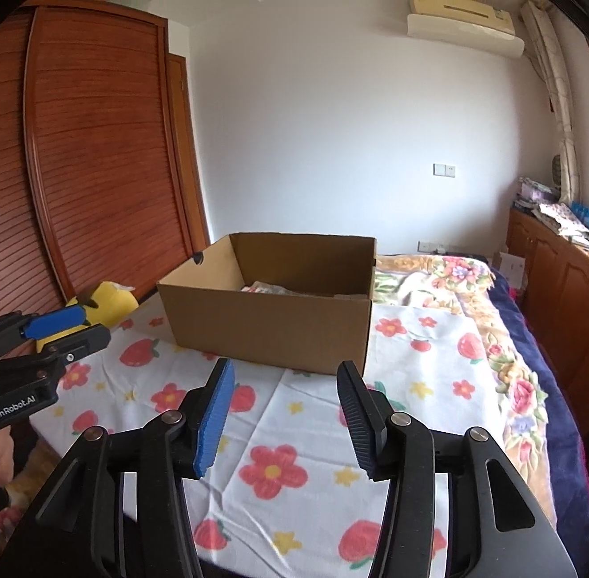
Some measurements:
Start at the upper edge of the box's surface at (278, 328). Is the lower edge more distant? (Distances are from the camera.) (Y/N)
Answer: Y
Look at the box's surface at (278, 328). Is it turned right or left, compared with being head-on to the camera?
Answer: left
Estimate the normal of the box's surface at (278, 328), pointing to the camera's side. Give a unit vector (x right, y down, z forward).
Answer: (-0.27, 0.49, -0.83)
